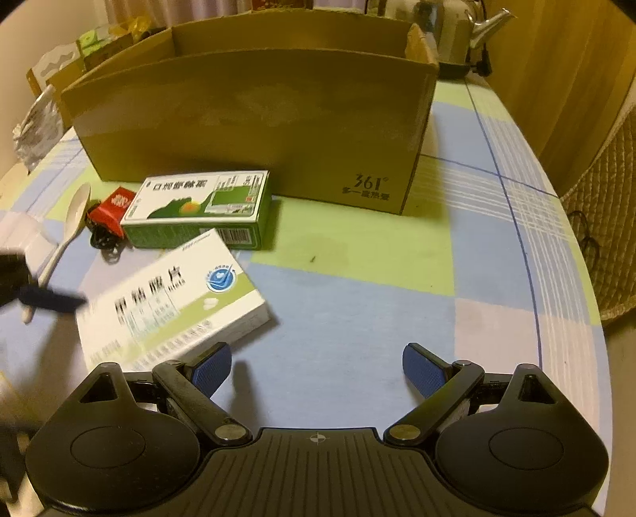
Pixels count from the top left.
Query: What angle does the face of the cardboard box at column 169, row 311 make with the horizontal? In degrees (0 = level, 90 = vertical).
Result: 1°
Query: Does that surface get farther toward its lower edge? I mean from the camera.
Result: no
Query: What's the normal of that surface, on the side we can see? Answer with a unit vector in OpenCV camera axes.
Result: [-0.01, -0.59, -0.81]
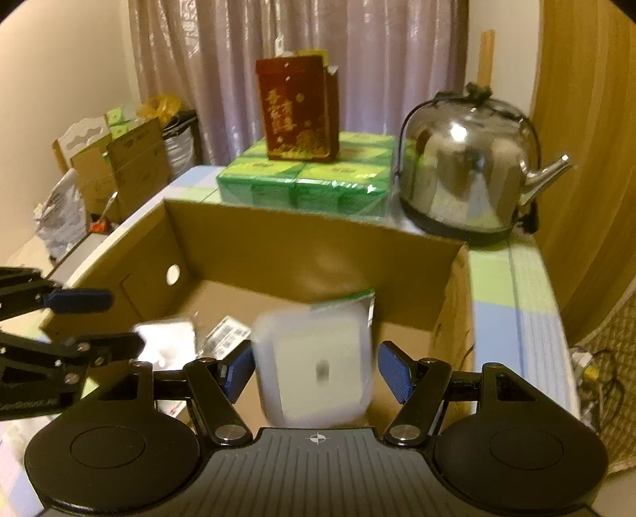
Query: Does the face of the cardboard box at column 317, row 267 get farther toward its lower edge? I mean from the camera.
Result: yes
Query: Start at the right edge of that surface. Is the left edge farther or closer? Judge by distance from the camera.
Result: farther
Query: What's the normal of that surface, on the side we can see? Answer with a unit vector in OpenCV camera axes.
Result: [-0.31, 0.62, -0.72]
